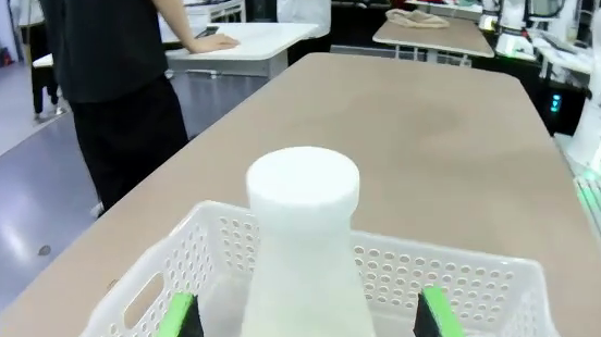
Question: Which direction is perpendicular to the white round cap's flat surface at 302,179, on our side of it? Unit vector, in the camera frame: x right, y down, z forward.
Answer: (-0.01, -0.86, -0.51)

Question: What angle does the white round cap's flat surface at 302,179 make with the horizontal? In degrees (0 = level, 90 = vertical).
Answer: 1 degree

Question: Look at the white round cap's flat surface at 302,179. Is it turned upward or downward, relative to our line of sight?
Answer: Up

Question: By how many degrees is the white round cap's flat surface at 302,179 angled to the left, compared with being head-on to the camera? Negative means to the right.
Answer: 1

